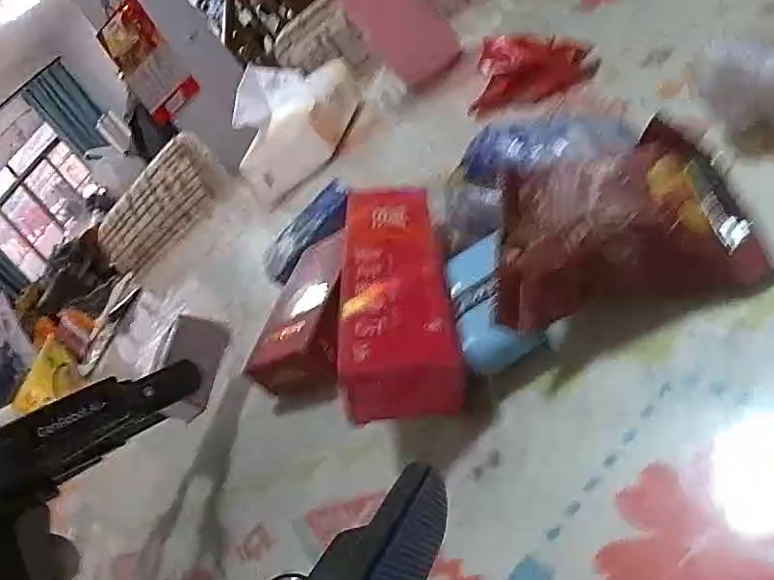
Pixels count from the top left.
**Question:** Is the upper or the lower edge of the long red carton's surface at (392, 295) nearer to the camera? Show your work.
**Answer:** Normal (right, down, forward): (-0.09, -0.82, -0.56)
Result: lower

